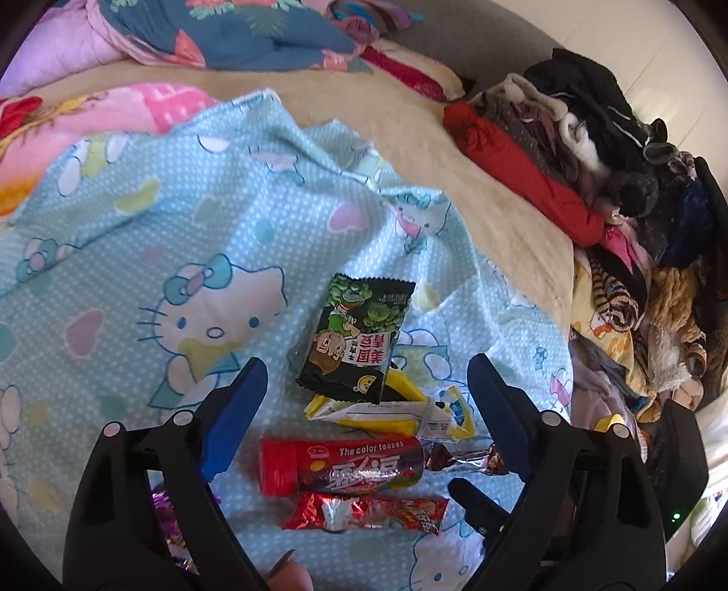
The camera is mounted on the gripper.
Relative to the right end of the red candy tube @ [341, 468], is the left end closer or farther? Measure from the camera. Closer.
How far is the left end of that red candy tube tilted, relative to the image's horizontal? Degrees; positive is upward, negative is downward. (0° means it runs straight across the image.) 0
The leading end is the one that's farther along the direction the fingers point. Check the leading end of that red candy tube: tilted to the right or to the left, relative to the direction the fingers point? Right.
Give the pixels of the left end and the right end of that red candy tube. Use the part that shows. [257, 463] and [424, 462]
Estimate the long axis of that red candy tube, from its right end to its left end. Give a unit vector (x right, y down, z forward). x=-0.92, y=-0.19, z=-0.34
